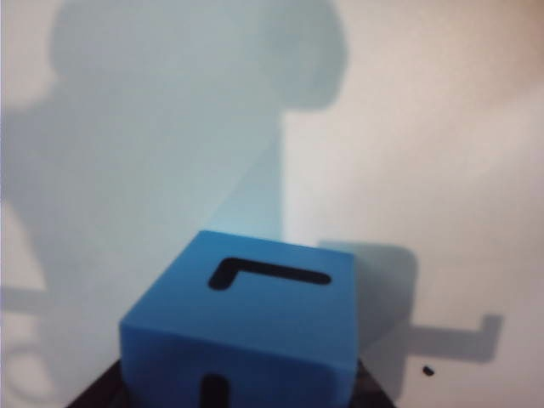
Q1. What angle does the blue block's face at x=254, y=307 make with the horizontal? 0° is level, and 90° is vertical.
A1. 87 deg

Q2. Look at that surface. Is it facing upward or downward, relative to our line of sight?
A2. up

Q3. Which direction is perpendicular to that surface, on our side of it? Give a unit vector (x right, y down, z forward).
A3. [0.09, -0.94, -0.32]

